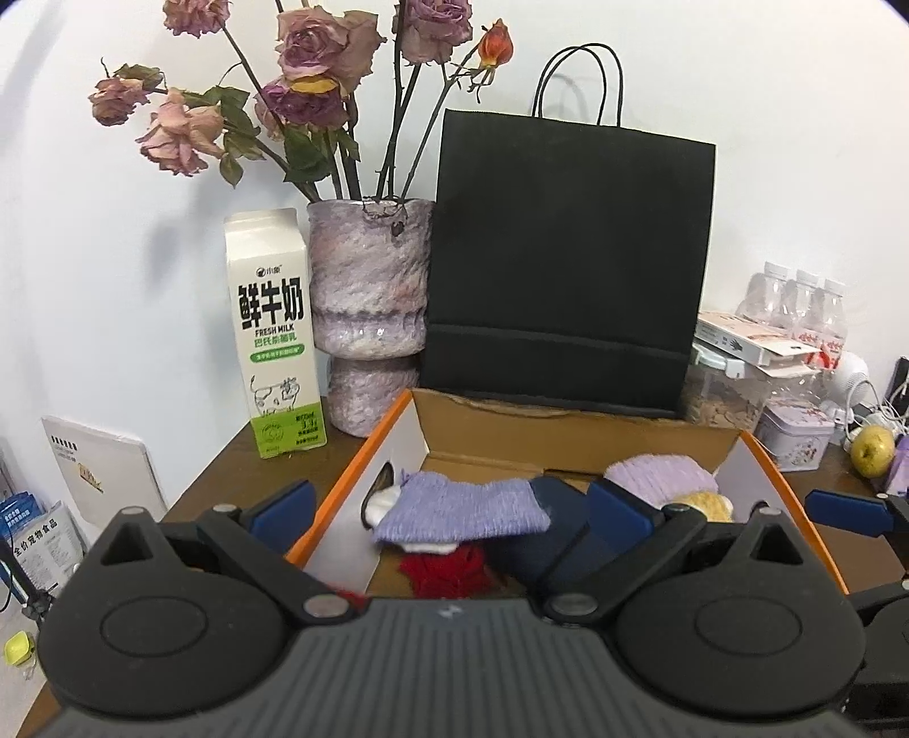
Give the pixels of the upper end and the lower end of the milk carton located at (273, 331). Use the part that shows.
(263, 210) and (292, 452)
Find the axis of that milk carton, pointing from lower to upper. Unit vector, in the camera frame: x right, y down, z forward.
x=0.01, y=-0.93, z=-0.36
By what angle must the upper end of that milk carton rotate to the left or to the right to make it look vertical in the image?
Turn it right by 7 deg.
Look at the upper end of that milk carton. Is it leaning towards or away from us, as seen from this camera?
Towards.
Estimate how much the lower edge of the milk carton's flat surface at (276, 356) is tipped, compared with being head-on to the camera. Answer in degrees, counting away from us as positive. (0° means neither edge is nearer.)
18
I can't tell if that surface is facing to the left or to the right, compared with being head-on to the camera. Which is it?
Right.
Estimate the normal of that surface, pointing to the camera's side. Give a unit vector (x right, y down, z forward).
x=0.51, y=0.33, z=-0.79
